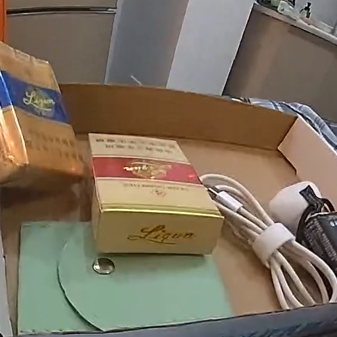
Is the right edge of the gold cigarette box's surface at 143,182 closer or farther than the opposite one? Farther
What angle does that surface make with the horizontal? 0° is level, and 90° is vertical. 7 degrees
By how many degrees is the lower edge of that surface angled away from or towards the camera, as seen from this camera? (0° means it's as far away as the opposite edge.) 61 degrees towards the camera
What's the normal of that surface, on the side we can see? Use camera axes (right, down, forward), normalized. x=0.21, y=-0.87, z=-0.44
